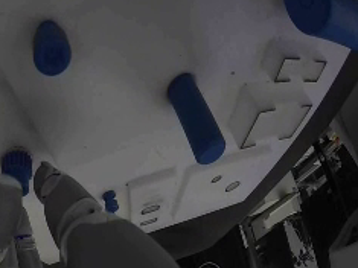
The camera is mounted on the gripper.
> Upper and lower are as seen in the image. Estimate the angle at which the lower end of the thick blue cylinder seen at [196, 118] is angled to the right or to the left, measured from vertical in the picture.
right by 26 deg
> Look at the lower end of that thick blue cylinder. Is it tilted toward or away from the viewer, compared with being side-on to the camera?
toward
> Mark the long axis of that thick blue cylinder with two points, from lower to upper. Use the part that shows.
[215, 160] and [175, 78]
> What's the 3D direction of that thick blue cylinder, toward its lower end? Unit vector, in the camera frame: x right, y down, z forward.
[0.42, 0.79, -0.46]
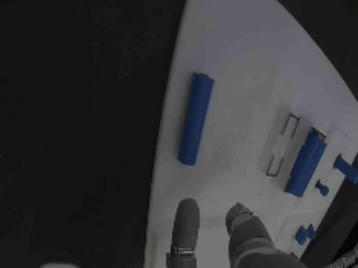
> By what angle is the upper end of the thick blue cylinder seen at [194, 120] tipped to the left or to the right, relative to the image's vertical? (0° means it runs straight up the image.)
right by 12 deg
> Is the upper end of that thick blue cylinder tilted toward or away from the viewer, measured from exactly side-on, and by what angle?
toward by 9 deg
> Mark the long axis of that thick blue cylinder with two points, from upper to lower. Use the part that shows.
[205, 74] and [186, 165]
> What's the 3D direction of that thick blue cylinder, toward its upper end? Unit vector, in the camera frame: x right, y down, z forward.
[0.20, -0.95, -0.22]
